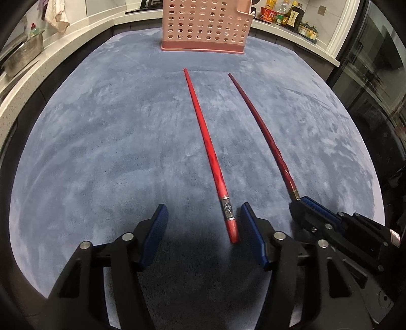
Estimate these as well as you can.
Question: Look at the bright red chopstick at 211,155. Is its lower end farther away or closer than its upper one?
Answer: closer

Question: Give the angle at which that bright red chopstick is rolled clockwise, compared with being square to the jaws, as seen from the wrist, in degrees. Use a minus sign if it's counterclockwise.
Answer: -17

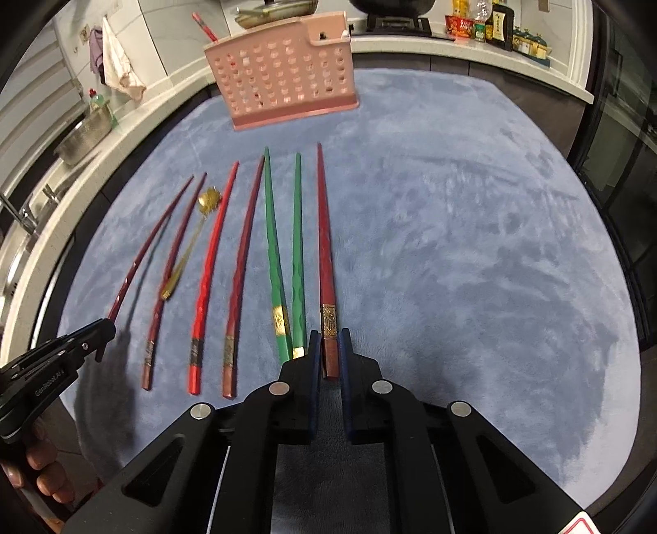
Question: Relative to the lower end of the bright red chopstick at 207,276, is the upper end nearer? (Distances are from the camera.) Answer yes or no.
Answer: no

